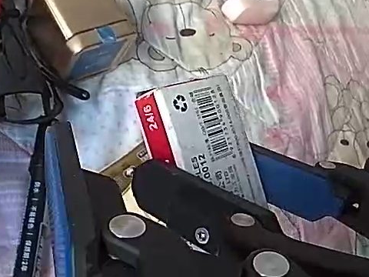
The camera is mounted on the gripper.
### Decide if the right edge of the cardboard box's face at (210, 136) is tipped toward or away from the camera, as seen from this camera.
Away.

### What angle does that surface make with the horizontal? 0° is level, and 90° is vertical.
11 deg.

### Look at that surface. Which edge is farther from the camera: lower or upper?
Upper.

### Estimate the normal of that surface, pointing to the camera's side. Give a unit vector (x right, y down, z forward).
[0.62, -0.24, -0.75]

